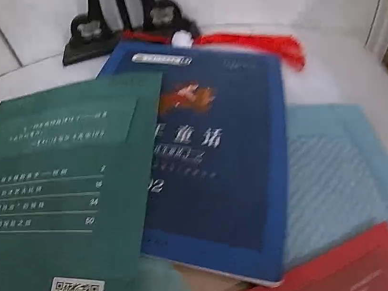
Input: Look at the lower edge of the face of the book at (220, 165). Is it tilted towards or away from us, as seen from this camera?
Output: towards
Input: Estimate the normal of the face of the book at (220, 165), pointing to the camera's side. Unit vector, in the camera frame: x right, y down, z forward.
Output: x=-0.02, y=-0.69, z=-0.72
